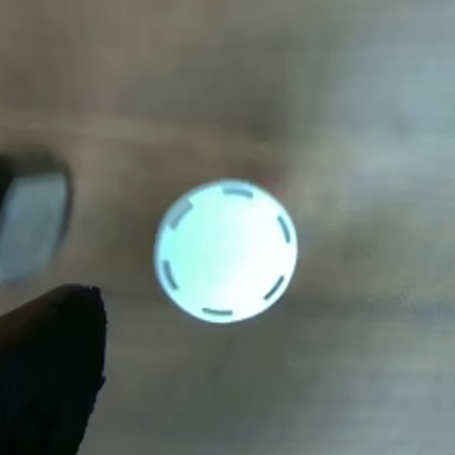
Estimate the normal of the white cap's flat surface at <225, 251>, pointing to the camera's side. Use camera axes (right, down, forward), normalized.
(-0.08, 0.14, -0.99)
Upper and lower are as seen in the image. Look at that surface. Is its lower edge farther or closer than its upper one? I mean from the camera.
Farther.
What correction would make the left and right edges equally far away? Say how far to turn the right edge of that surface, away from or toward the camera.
Turn it 5 deg away from the camera.
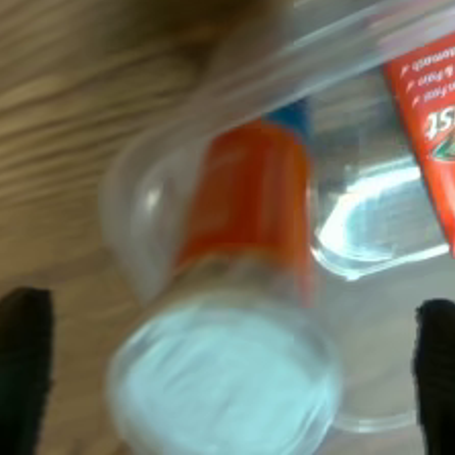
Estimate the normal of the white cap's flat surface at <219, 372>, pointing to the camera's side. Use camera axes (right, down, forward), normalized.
(-0.07, 0.55, -0.83)
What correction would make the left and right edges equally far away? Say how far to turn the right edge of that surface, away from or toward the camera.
Turn it 7 deg away from the camera.
